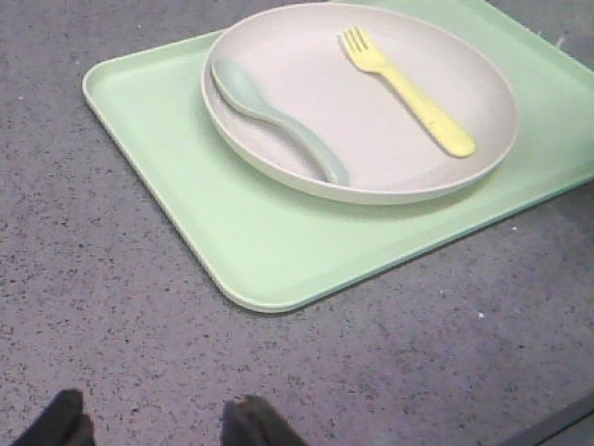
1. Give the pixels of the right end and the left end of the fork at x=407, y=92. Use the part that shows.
x=471, y=154 and x=344, y=30
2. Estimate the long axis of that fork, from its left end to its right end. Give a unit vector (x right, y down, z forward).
(0.46, 0.67, -0.59)
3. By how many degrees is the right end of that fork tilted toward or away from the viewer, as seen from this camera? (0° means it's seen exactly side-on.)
toward by 39 degrees
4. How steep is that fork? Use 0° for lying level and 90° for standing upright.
2 degrees
